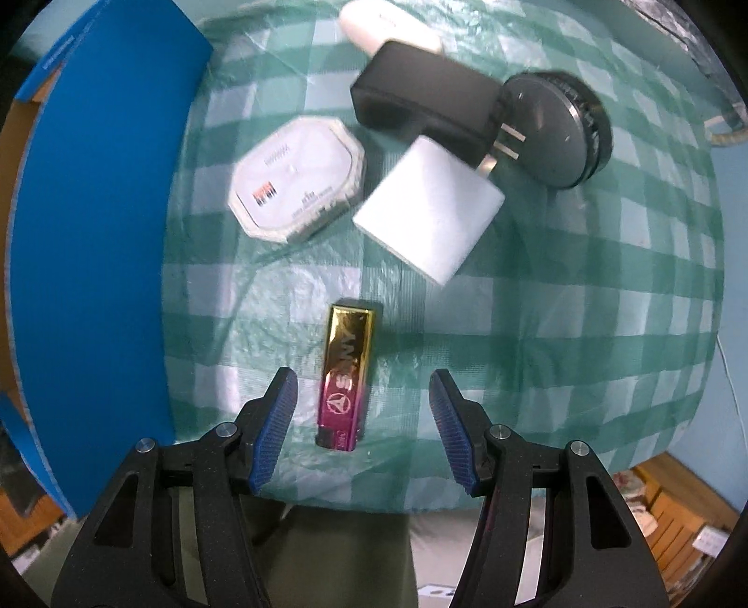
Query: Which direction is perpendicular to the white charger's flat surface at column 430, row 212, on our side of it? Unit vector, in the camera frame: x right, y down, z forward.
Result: [-0.05, 0.09, -0.99]
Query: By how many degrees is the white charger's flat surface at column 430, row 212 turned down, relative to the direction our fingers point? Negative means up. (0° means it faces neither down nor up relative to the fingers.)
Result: -10
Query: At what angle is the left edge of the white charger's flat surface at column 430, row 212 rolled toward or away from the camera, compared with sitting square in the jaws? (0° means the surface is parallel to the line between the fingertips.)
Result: 5 degrees away.
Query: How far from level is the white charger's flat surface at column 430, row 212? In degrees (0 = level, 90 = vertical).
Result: 0 degrees.
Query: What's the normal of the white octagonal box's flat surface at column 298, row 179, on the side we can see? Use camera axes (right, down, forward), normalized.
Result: [-0.05, 0.10, -0.99]
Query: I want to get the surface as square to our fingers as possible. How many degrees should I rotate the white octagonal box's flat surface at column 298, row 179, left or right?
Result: Turn it 5 degrees right.
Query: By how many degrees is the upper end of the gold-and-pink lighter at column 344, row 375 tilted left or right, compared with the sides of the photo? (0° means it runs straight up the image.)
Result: 5 degrees right.
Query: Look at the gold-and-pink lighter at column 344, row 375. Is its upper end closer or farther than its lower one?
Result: Closer.
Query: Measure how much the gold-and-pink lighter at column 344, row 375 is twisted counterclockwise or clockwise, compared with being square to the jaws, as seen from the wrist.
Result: 6 degrees clockwise.
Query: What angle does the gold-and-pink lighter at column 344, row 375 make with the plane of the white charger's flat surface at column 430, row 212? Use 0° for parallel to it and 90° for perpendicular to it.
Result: 1 degree.
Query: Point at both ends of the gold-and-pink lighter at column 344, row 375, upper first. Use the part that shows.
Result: column 352, row 299 and column 337, row 451
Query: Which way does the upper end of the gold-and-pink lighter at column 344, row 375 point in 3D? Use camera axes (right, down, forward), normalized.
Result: [0.11, -0.99, -0.08]
